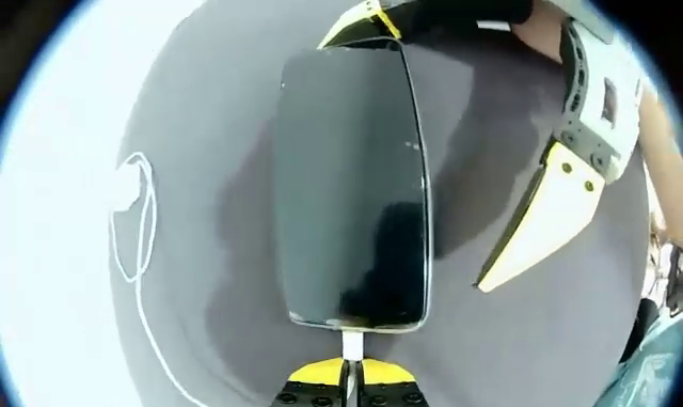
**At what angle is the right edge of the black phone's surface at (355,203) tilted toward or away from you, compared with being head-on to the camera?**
toward me by 15°

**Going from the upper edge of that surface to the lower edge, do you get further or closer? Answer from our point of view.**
closer

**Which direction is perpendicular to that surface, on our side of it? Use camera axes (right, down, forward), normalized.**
x=-0.32, y=-0.14, z=-0.94

